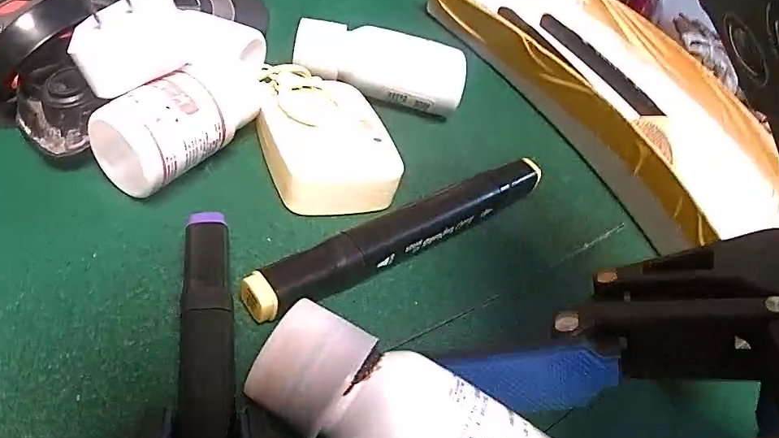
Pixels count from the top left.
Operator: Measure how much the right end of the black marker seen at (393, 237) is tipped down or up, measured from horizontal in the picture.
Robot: 25 degrees up.
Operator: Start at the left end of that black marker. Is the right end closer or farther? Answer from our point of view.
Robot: Farther.
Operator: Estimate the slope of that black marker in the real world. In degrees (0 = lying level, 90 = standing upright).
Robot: 1 degree.
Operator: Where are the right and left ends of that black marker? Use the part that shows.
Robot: (538, 168) and (245, 305)
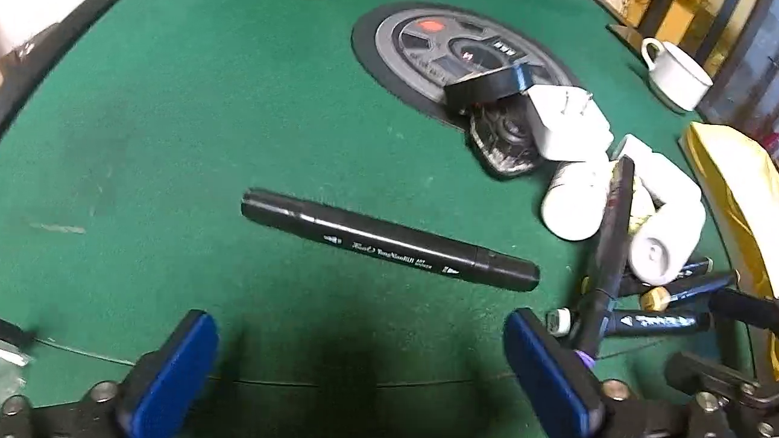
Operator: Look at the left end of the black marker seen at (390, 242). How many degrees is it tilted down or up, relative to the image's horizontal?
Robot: 15 degrees up.
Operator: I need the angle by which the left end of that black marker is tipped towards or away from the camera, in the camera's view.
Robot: 4 degrees towards the camera.
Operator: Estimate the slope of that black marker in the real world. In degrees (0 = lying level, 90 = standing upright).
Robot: 1 degree.
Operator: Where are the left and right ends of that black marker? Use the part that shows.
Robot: (241, 200) and (539, 282)
